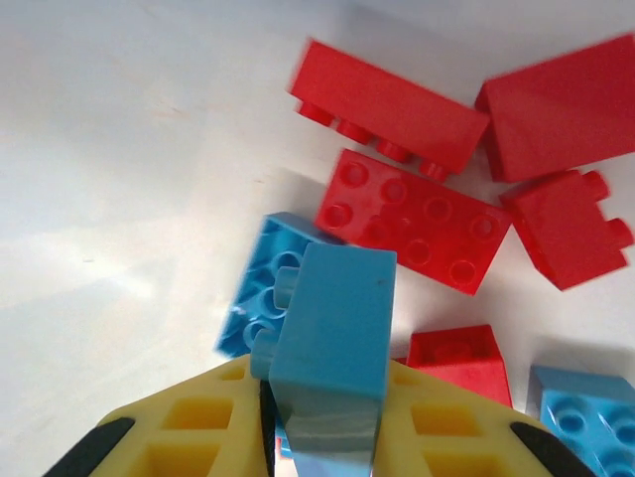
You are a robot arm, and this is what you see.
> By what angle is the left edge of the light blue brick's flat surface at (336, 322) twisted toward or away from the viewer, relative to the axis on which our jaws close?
away by 3°
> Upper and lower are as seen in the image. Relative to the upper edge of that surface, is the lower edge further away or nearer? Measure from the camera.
nearer
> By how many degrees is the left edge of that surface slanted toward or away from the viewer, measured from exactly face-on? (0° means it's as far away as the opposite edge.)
away by 1°
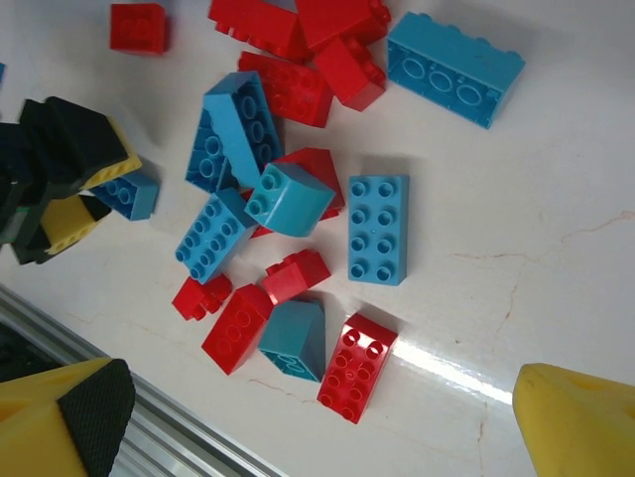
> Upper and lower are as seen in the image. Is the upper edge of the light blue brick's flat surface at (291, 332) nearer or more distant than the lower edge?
more distant
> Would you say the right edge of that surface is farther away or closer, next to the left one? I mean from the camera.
closer
